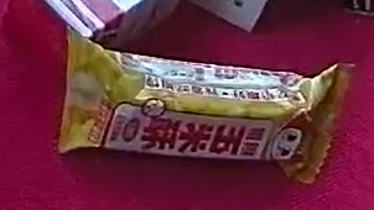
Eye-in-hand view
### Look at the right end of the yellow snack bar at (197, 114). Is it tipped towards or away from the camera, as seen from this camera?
away from the camera

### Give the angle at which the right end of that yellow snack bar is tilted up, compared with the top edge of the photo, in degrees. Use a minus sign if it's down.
-8

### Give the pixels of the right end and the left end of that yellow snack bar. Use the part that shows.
(341, 130) and (54, 88)

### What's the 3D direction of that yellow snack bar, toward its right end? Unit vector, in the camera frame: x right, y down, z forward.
[0.94, 0.17, 0.29]

